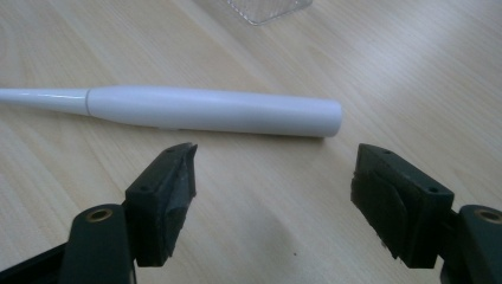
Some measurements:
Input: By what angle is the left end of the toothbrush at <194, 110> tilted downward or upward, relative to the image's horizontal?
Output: 4 degrees up
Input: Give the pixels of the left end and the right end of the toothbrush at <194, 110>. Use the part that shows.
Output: <0, 95> and <341, 121>
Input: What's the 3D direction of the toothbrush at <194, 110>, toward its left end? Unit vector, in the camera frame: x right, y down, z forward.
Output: (-0.99, -0.06, -0.15)
